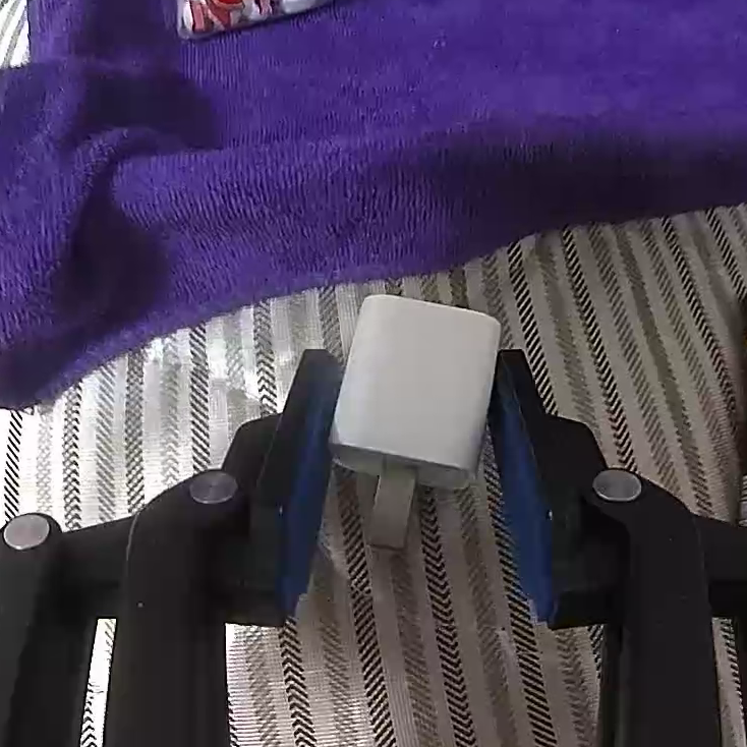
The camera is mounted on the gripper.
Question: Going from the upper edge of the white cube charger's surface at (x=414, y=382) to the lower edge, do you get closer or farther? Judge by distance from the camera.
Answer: Closer

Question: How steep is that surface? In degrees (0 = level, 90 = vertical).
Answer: 4°

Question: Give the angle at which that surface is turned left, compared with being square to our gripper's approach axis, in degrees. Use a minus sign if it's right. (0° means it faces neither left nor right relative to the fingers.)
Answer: -4

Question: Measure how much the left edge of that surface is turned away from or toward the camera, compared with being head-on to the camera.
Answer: 4° toward

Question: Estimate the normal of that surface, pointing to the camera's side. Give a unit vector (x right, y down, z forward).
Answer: [0.01, -0.24, -0.97]

